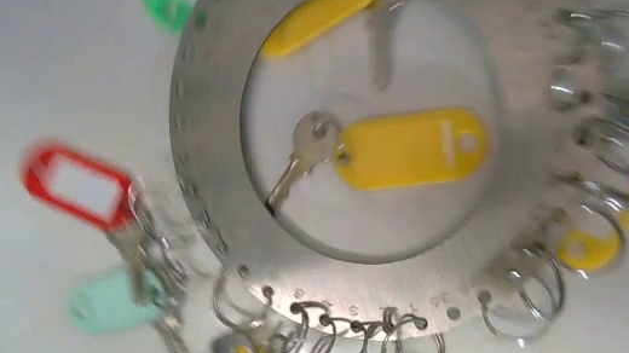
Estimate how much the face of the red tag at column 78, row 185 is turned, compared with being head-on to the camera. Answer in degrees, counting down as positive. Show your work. Normal (right, down, forward): [-0.34, 0.00, -0.94]
Result: 4
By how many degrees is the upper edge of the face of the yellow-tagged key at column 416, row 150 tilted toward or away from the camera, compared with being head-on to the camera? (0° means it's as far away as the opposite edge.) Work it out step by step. Normal (right, down, forward): [-0.30, -0.02, -0.95]
Result: 4° away from the camera
